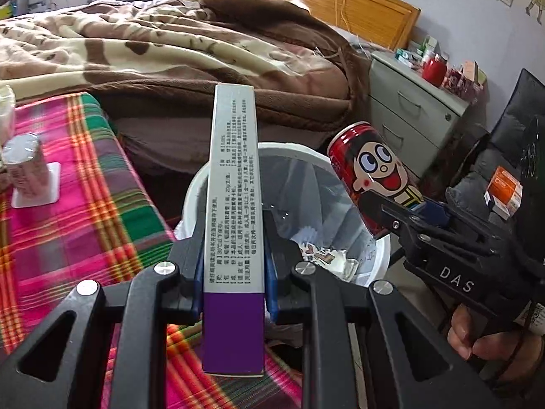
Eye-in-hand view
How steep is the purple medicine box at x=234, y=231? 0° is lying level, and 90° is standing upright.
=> 15 deg
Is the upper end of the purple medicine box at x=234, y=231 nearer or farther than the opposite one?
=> farther
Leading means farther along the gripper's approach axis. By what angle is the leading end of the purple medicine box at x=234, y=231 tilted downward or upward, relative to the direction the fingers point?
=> up by 40 deg
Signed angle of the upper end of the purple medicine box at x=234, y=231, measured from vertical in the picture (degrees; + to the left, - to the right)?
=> 0
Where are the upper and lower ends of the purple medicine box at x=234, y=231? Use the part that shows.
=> x=233, y=84 and x=234, y=376
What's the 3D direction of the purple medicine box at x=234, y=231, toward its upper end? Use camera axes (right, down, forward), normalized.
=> x=-0.07, y=-0.92, z=0.39
